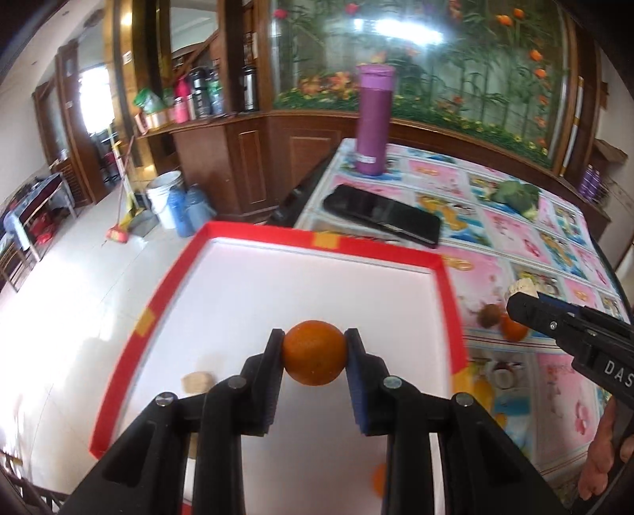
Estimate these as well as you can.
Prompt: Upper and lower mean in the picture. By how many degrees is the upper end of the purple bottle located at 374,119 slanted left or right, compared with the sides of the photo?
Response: Right by 5°.

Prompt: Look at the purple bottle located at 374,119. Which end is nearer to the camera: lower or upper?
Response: Upper.

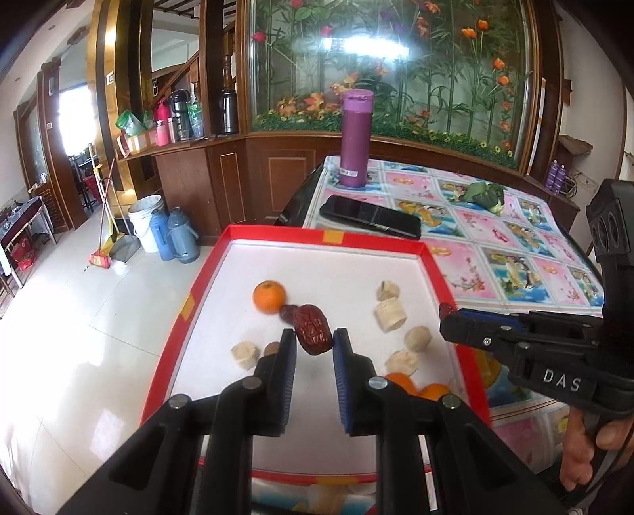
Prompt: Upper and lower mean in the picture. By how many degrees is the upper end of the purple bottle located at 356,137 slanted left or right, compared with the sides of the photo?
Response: Right by 4°.

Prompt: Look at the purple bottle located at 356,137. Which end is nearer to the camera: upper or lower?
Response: Upper.

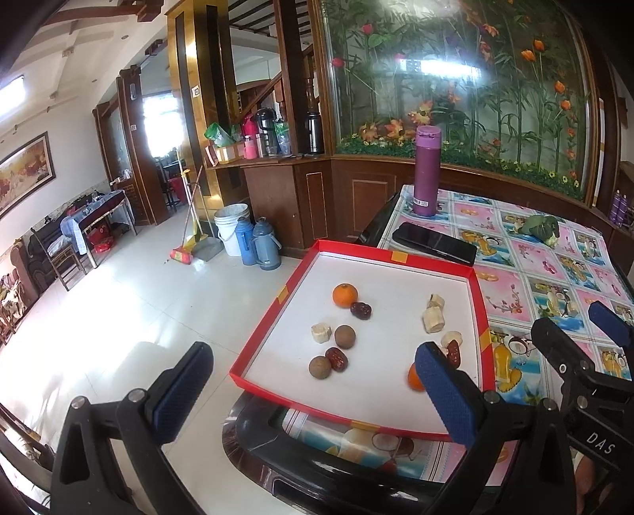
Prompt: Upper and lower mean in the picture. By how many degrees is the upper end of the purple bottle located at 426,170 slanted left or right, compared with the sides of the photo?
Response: Right by 4°.

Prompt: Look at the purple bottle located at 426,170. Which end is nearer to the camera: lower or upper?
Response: Upper.

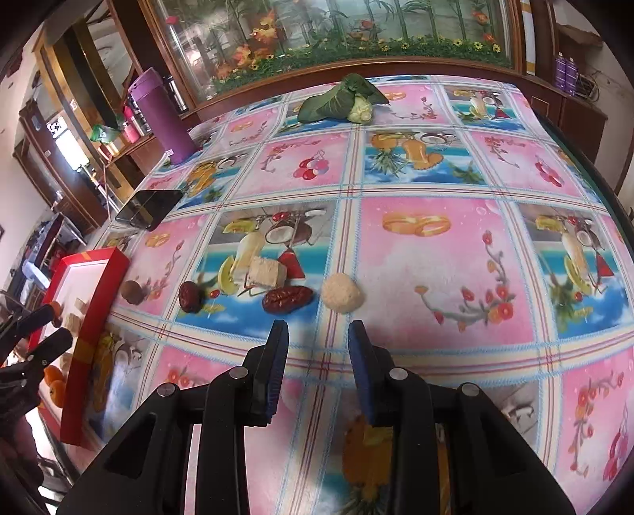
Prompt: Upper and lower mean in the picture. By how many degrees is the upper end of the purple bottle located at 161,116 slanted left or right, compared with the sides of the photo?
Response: Left by 29°.

